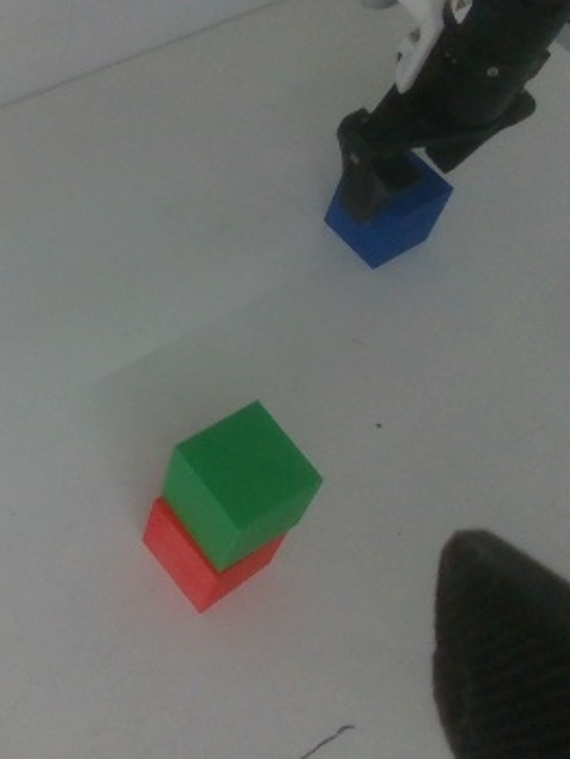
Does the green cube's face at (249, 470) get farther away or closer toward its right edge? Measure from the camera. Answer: Farther away
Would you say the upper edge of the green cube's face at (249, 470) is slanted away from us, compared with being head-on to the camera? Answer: Yes
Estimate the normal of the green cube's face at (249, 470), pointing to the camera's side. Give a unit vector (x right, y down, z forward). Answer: x=0.24, y=-0.41, z=-0.88
